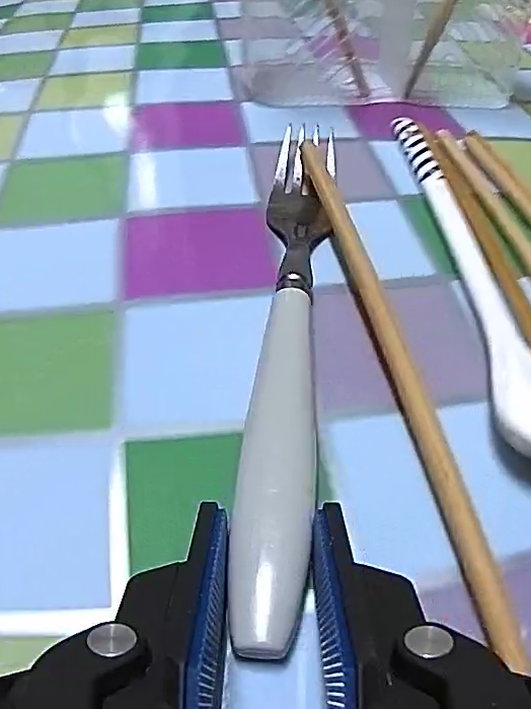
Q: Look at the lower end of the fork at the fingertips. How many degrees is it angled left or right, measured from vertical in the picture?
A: left by 4°
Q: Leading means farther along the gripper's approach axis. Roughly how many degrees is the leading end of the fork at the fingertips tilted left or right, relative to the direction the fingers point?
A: right by 5°
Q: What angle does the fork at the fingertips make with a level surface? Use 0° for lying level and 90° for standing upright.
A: 5°
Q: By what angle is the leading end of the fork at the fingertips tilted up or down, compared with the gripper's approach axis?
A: up by 28°
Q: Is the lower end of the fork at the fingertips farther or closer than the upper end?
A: closer
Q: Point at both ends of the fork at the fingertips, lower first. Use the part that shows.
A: (265, 661) and (303, 132)
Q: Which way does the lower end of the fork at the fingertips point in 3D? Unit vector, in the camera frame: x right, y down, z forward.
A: (-0.08, 0.68, -0.73)
